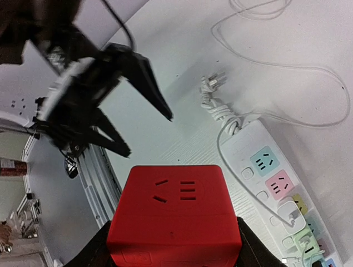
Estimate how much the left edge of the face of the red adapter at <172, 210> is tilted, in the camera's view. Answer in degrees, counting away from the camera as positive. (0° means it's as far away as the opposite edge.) 1
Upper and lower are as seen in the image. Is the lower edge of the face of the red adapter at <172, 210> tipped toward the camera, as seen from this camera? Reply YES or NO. YES
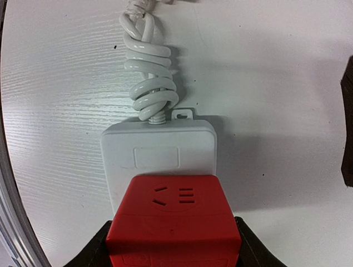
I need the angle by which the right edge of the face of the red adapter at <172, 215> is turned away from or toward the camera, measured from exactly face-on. 1° toward
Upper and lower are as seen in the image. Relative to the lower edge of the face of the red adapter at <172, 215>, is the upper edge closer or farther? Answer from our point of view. farther
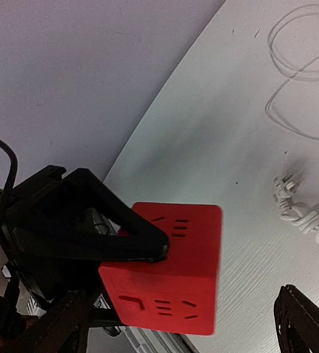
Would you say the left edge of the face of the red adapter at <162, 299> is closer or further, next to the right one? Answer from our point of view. further
